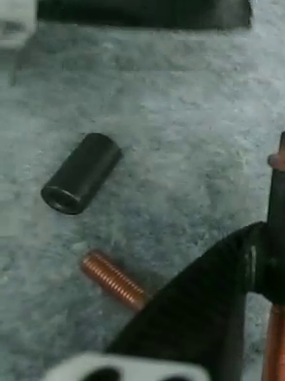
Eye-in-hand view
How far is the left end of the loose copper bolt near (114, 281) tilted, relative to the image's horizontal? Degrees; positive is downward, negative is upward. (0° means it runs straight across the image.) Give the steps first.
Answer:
Ends: left (84, 256); right (144, 306)
Result: -40
